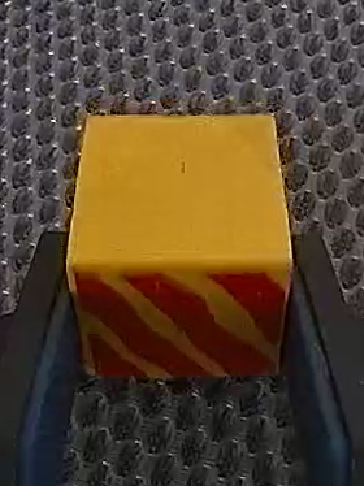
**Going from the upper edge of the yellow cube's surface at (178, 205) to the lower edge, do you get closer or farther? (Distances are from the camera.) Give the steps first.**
Normal (right, down, forward): x=-0.01, y=-0.53, z=-0.85
Result: closer

